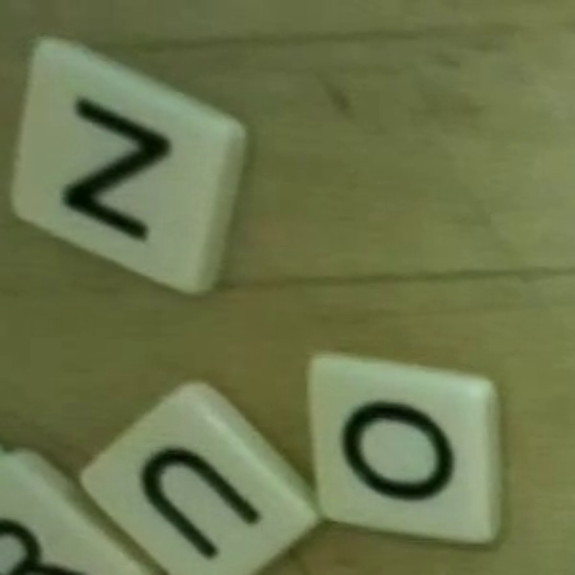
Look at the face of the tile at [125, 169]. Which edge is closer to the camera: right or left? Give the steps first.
Normal (right, down, forward): [-0.53, 0.15, -0.83]
Result: the right edge
